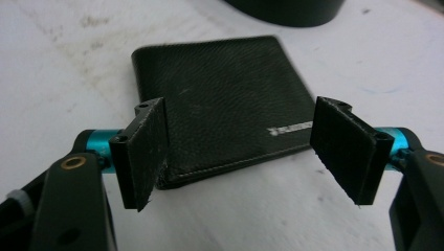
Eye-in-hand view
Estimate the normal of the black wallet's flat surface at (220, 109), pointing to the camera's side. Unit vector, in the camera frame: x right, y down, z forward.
(0.15, -0.49, -0.86)
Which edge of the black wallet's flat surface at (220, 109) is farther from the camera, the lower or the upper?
the upper edge
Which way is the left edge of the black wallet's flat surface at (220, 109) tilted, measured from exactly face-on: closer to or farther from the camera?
closer to the camera
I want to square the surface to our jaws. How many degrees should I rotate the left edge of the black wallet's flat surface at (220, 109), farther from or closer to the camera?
turn it farther from the camera by 8 degrees
